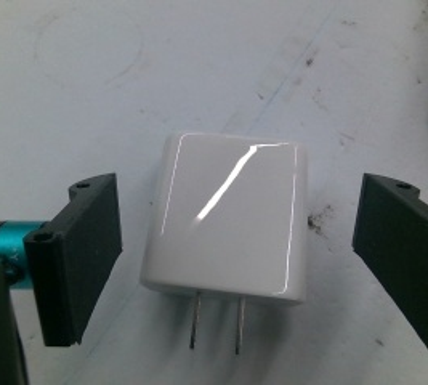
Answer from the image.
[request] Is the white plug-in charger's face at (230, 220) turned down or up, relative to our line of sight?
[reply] Up.
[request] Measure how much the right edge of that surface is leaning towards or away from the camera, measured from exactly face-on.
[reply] Away from the camera by 3 degrees.
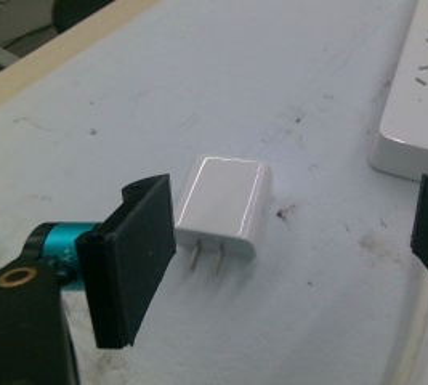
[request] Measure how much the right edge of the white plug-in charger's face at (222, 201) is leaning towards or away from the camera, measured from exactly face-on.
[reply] Towards the camera by 12 degrees.
